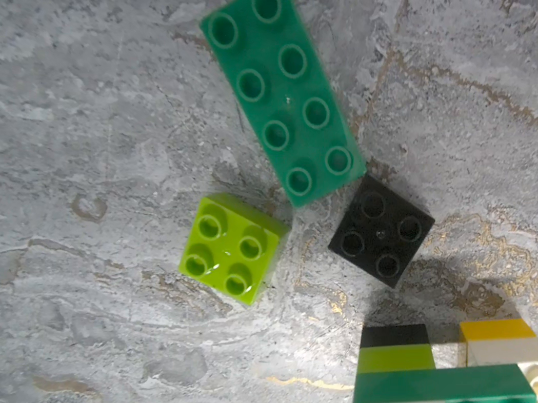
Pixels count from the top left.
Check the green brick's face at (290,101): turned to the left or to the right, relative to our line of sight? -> left
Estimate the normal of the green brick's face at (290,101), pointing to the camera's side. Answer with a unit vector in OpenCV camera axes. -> (-0.33, 0.13, -0.93)
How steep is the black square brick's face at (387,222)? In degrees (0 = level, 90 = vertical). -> 2°
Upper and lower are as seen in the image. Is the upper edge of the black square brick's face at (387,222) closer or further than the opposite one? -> closer
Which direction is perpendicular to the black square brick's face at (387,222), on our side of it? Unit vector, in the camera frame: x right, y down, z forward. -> (-0.34, 0.14, -0.93)
